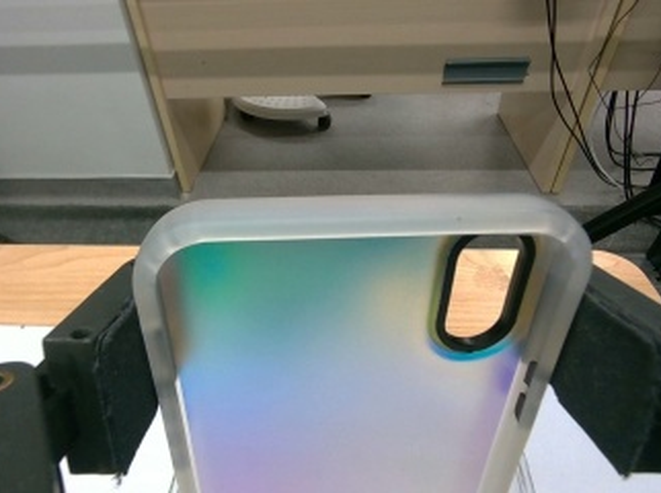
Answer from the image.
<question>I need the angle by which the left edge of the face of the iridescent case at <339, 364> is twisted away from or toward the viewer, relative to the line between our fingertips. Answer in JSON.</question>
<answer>{"direction": "toward", "degrees": 4}</answer>
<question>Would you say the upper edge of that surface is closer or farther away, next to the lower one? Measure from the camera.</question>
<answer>closer</answer>
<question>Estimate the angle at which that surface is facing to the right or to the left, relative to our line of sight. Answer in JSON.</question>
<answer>{"direction": "right", "degrees": 10}</answer>
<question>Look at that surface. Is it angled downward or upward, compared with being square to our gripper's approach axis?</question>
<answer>down</answer>
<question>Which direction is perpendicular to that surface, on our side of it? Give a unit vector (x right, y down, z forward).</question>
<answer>(0.11, 0.46, -0.88)</answer>
